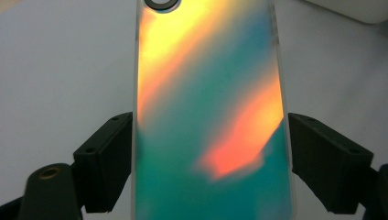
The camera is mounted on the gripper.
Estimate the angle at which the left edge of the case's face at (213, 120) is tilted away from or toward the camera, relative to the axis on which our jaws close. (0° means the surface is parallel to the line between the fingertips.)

toward by 1°

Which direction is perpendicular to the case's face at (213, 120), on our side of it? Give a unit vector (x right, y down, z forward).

x=0.02, y=-0.12, z=-0.99

